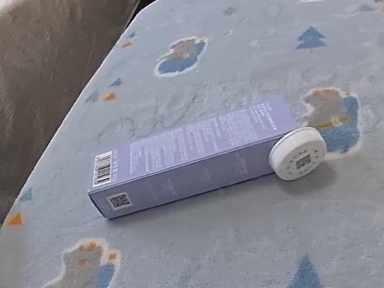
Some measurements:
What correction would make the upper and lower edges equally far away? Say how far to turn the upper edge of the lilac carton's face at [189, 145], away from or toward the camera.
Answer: Turn it 49° toward the camera
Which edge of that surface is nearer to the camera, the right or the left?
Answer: Right
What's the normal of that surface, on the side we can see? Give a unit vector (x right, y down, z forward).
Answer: (-0.27, -0.73, -0.62)
